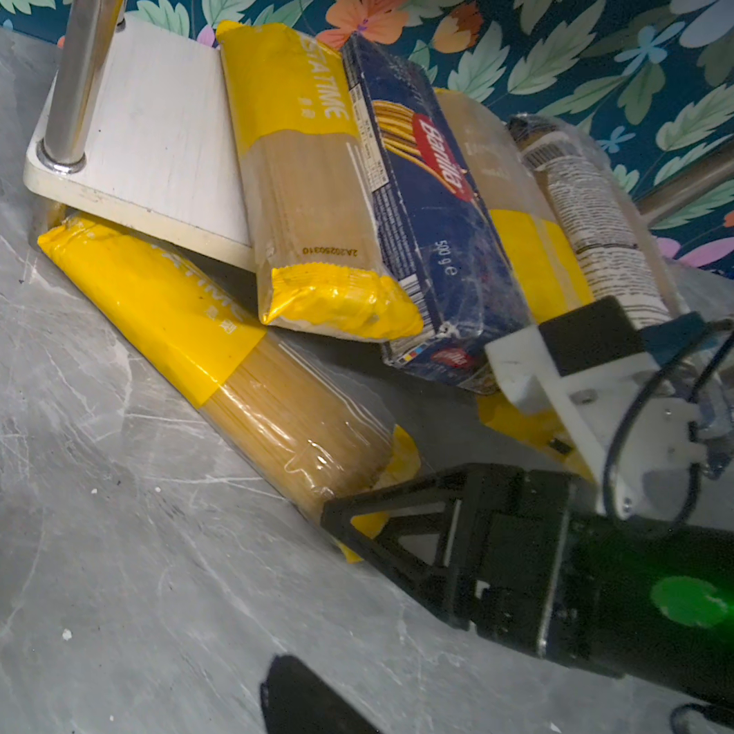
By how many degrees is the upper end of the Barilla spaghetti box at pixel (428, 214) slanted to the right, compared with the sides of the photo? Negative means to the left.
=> -18
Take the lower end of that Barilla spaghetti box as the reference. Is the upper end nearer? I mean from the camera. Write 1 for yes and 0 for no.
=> 0
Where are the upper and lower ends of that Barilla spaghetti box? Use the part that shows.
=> (366, 25) and (487, 393)
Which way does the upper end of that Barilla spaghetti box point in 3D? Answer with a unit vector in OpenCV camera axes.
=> (-0.17, -0.84, 0.52)
